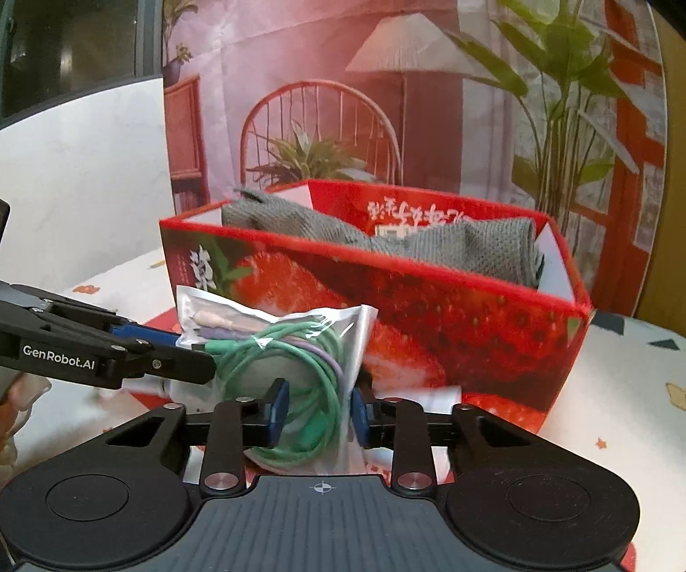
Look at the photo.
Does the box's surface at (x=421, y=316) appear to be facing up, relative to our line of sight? no
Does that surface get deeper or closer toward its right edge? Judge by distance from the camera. closer
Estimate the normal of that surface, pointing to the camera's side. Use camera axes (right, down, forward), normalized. x=-0.50, y=0.37, z=-0.78
